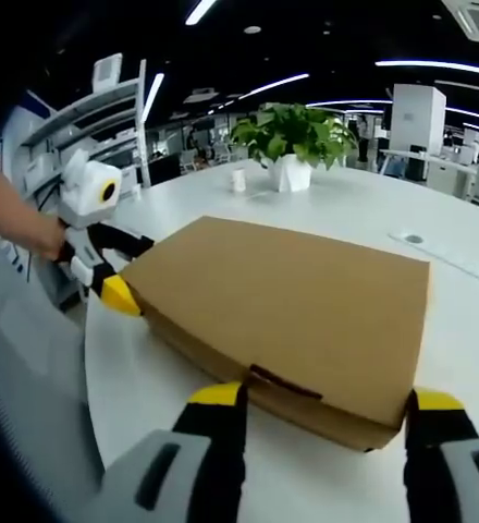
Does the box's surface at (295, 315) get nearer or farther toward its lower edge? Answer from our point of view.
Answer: nearer
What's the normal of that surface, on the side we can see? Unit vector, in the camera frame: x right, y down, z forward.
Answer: x=-0.21, y=-0.83, z=-0.51
